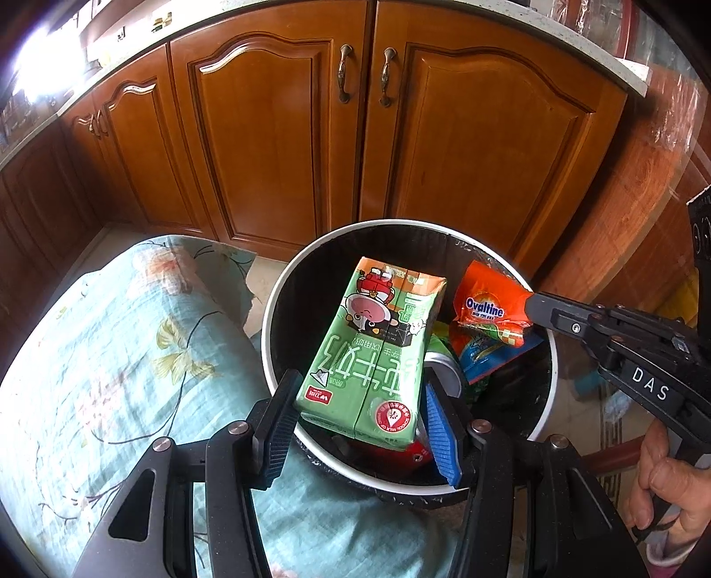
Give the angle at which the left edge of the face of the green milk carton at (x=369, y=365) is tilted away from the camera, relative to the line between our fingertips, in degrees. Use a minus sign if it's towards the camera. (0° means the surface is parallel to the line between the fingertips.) 1
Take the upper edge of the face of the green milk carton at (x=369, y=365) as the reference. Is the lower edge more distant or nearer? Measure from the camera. Nearer.
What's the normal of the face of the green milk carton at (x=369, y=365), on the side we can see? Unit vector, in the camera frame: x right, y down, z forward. [0.00, -0.67, -0.74]
